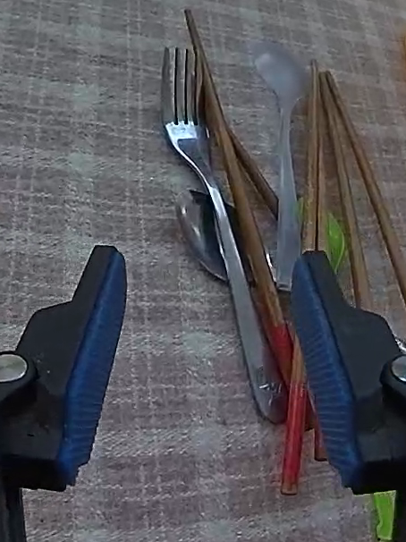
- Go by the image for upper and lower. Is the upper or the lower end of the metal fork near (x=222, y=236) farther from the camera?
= Upper.
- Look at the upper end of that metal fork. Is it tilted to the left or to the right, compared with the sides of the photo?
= Left.
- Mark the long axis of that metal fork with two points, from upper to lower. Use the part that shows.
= (x=164, y=49) and (x=281, y=422)
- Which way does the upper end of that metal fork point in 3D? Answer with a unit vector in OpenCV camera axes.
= [-0.27, -0.93, 0.23]
